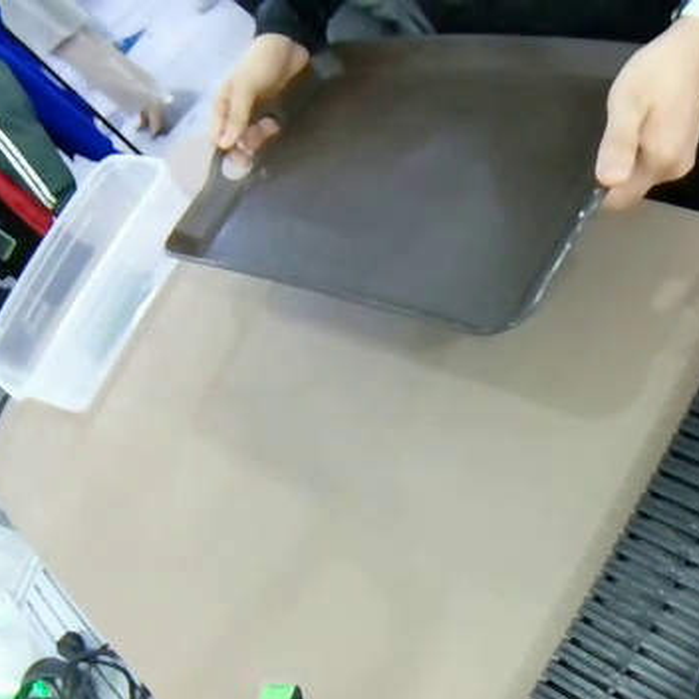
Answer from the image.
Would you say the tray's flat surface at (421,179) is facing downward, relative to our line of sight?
no
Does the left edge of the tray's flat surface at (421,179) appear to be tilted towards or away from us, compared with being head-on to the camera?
away from us
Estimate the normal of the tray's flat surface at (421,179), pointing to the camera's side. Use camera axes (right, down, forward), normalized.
[-0.56, -0.42, -0.71]
